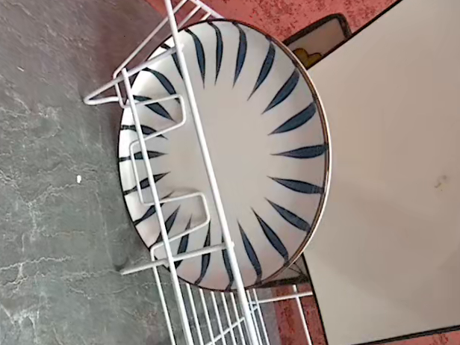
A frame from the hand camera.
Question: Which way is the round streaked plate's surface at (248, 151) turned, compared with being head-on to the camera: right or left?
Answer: left

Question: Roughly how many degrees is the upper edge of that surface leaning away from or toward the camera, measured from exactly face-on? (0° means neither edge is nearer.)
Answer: 1° toward

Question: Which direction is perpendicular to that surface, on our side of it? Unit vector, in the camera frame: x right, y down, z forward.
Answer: [-0.61, 0.04, -0.79]

